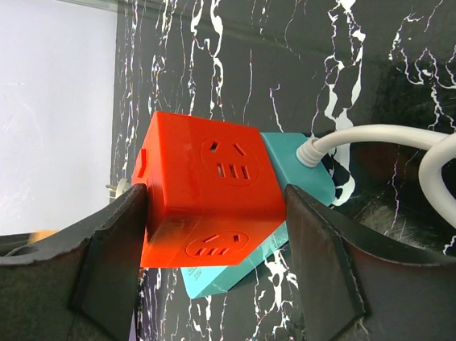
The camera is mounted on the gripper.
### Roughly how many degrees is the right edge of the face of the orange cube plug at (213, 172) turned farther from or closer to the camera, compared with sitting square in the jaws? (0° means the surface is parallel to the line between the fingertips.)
22° farther from the camera

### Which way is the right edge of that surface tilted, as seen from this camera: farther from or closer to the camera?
Farther from the camera

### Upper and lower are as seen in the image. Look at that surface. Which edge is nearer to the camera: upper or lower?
The lower edge

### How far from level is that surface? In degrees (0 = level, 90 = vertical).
87°

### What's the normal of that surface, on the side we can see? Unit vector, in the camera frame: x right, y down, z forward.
[0.38, -0.57, -0.72]

